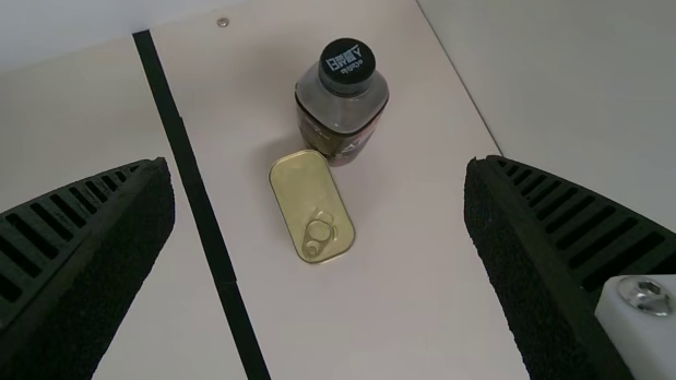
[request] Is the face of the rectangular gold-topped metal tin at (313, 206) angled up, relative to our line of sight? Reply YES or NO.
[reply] YES
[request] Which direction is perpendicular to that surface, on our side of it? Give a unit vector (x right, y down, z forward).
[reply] x=0.04, y=-0.18, z=-0.98
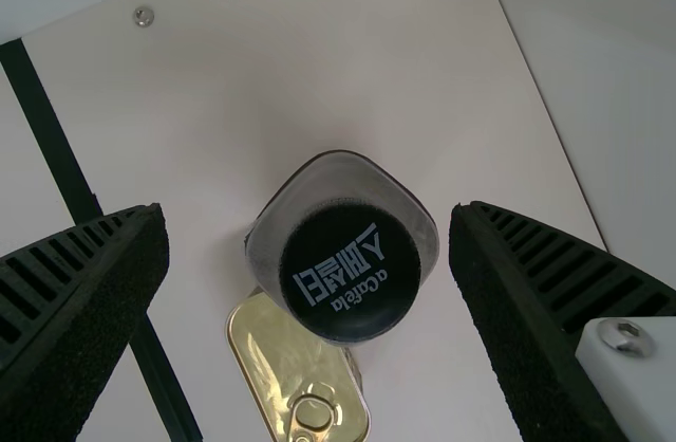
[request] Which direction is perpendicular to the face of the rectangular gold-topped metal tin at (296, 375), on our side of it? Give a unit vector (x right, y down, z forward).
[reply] x=-0.02, y=0.12, z=-0.99
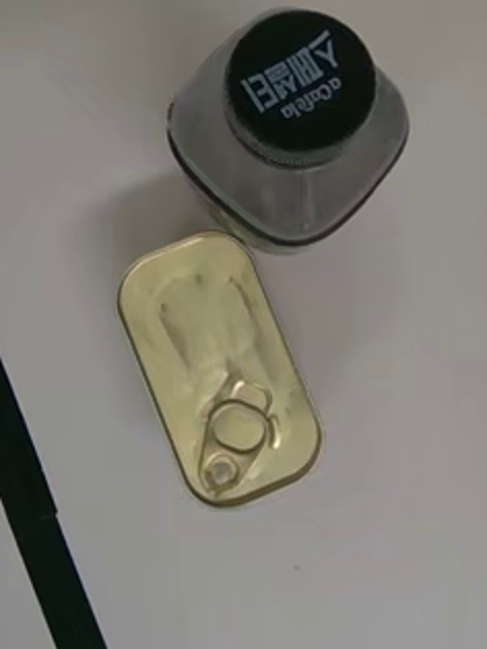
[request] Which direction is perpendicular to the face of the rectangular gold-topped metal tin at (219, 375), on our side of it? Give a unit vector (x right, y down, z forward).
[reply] x=-0.03, y=0.07, z=-1.00
